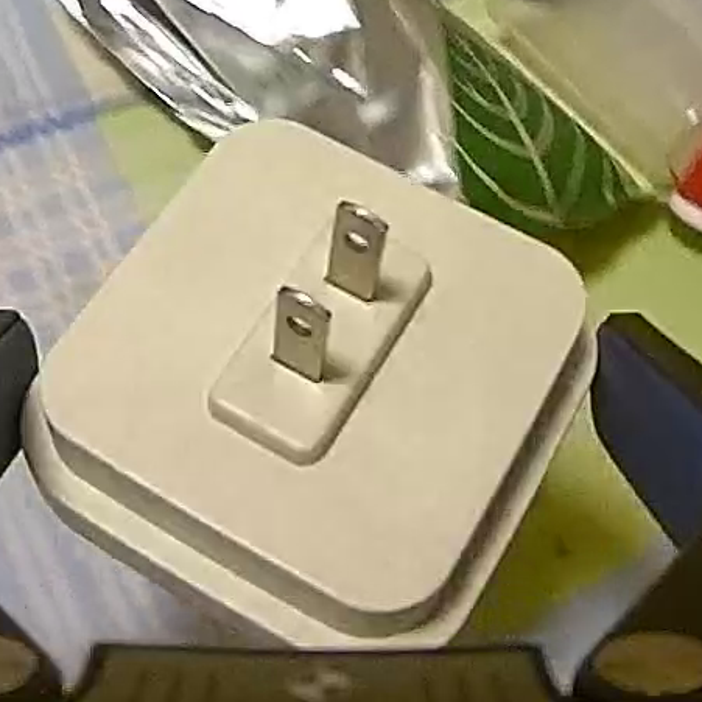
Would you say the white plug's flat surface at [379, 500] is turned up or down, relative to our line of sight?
Up.

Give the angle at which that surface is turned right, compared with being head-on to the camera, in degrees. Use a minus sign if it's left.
7

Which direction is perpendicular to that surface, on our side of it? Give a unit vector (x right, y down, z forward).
[0.09, -0.45, -0.89]

